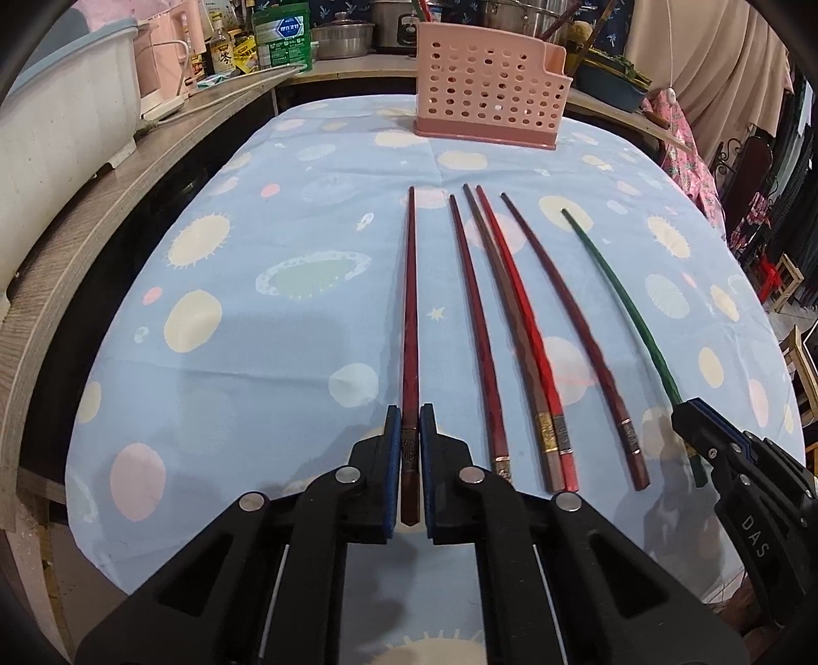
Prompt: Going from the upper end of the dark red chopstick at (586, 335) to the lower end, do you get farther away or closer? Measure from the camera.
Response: Closer

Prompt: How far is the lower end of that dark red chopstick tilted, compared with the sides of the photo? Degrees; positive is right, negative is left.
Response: 26

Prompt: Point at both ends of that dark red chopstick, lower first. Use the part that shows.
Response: (643, 489) and (502, 194)

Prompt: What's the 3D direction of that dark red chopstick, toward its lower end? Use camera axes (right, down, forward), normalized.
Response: x=0.17, y=0.83, z=-0.53

